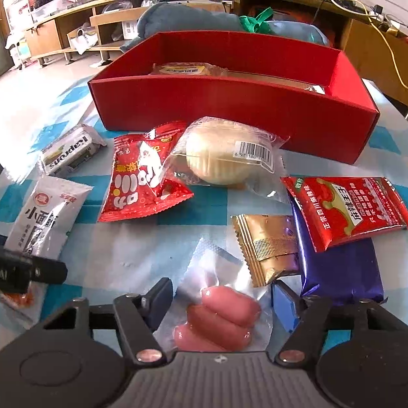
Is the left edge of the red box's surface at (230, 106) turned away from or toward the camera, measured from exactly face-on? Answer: away
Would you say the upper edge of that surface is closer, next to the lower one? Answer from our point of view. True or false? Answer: true
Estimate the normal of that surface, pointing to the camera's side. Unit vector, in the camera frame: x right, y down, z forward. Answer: [-0.25, 0.79, -0.55]
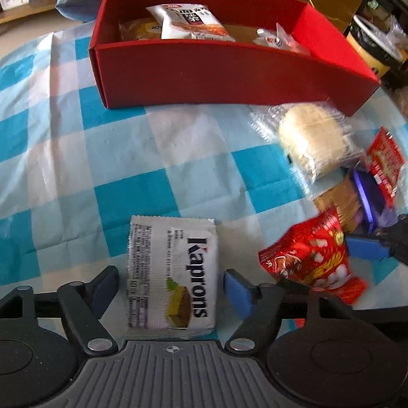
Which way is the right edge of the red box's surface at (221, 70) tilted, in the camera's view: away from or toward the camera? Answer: away
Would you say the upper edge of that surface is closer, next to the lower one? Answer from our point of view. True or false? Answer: true
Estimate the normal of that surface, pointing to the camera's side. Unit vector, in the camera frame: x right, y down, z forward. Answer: [0.16, 0.94, -0.31]
